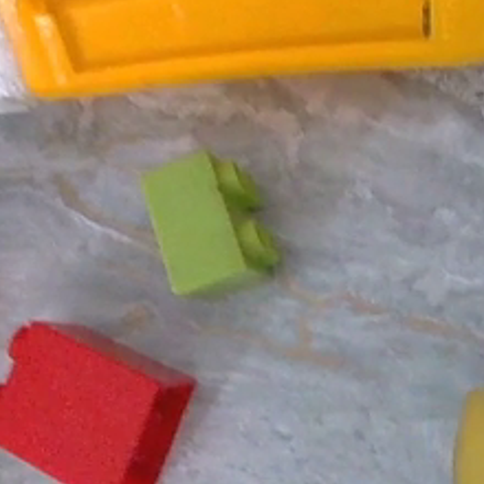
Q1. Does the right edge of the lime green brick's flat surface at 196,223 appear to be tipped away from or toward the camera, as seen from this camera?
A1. toward

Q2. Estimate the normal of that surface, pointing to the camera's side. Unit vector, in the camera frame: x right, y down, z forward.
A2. x=-0.24, y=-0.10, z=-0.96

